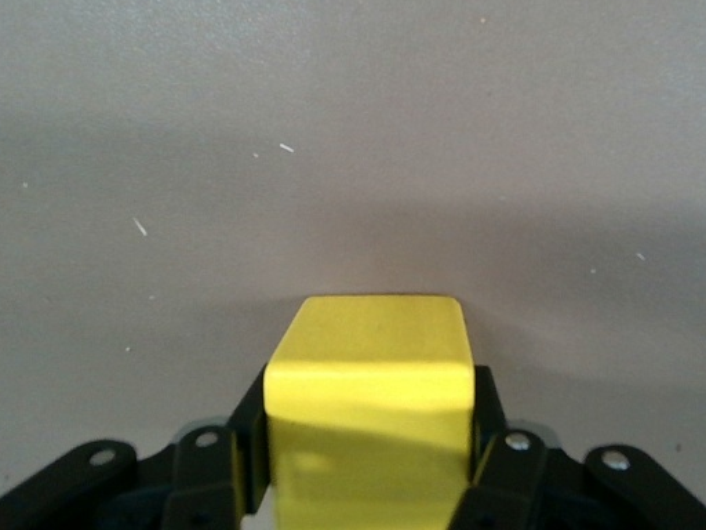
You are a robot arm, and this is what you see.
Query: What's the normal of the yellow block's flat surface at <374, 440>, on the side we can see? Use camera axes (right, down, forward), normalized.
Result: x=-0.10, y=0.25, z=-0.96
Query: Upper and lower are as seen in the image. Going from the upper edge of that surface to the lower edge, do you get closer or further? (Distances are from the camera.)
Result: Further
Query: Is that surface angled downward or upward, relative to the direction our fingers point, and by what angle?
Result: Downward by 1°
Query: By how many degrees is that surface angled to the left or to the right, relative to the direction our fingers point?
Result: 0°
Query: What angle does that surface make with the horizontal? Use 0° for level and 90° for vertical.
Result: 3°
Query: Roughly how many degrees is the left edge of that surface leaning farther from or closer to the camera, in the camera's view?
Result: Farther from the camera by 4°
